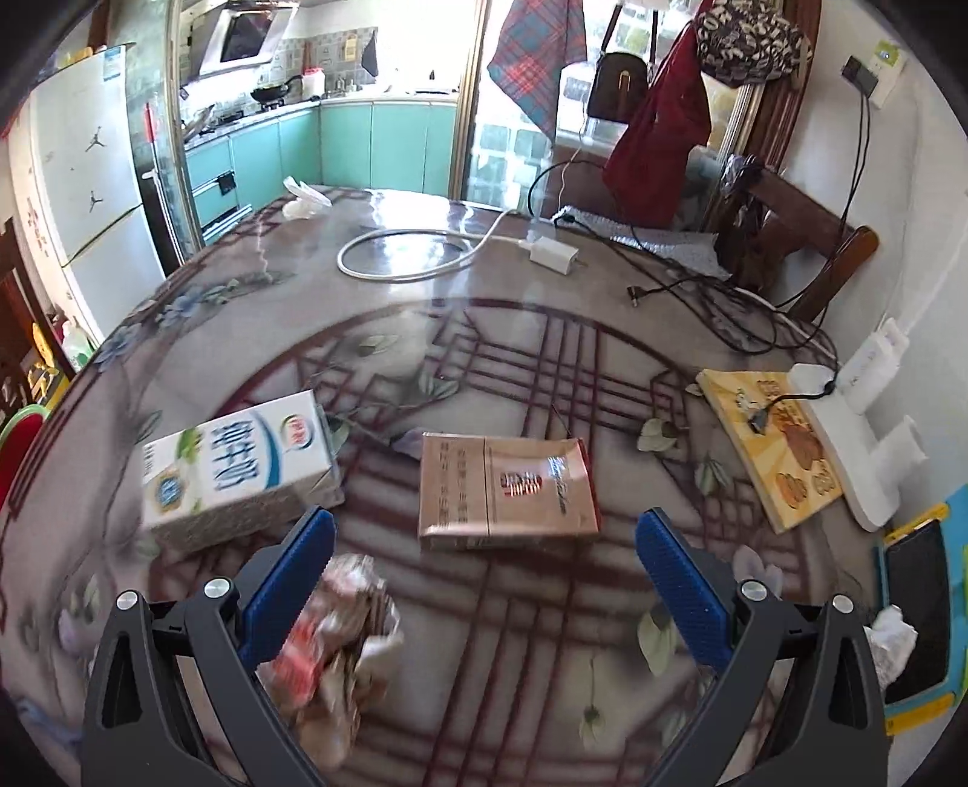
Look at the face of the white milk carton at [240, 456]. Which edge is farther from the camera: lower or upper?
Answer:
Upper
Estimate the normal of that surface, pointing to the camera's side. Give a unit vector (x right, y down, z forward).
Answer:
(0.15, -0.64, -0.76)
